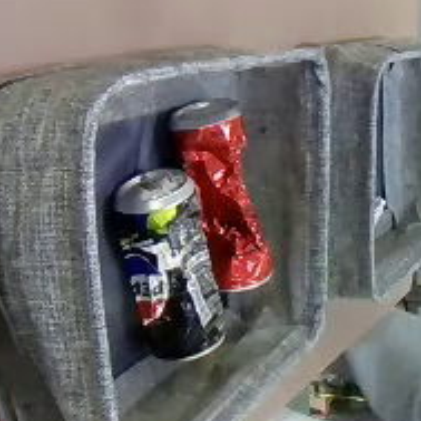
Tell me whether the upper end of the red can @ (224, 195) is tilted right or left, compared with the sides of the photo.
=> left
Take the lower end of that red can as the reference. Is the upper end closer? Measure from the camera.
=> yes
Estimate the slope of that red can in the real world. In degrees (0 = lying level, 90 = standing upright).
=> 1°
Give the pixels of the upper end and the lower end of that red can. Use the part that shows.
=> (204, 100) and (247, 290)
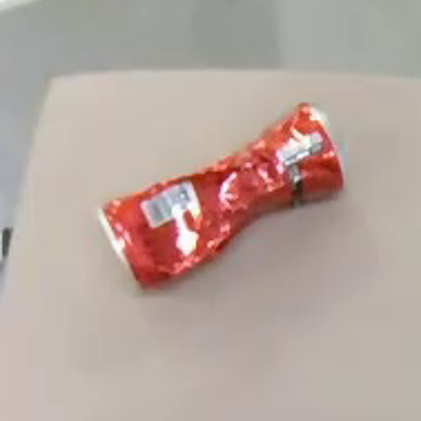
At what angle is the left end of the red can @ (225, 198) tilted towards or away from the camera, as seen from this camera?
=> 2° towards
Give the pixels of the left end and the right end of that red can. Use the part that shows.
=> (119, 258) and (335, 141)
